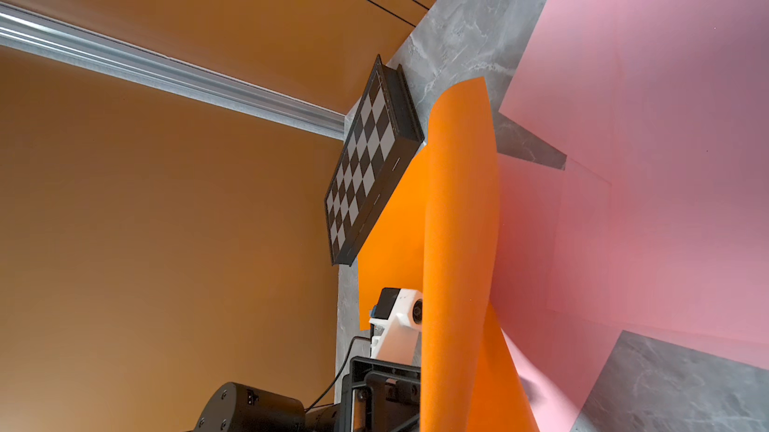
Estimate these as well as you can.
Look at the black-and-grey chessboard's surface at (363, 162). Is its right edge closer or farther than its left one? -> Closer.
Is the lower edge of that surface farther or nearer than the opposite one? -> Nearer.
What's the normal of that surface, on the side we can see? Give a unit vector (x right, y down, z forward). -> (-0.90, -0.12, -0.42)
